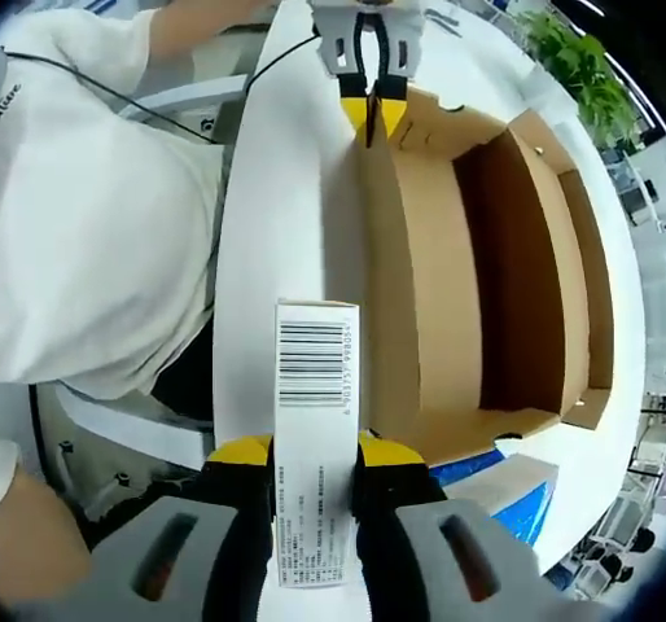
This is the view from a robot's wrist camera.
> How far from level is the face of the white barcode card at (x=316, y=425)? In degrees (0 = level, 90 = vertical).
4°
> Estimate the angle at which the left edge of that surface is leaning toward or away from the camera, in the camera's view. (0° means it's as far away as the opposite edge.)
Toward by 8°
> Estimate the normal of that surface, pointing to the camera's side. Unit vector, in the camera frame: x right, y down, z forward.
x=0.20, y=-0.21, z=-0.96
